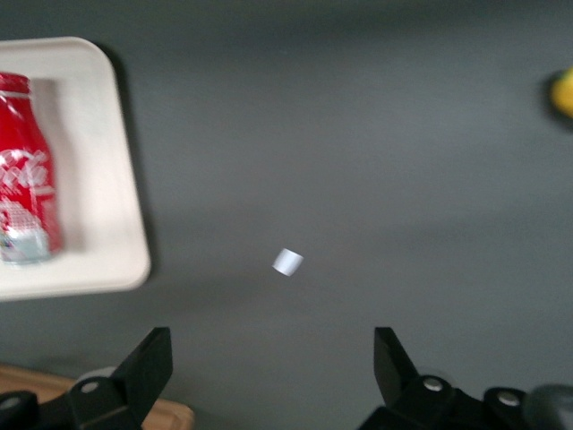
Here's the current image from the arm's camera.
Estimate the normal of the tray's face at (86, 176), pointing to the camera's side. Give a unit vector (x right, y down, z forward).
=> [0.04, 0.20, -0.98]
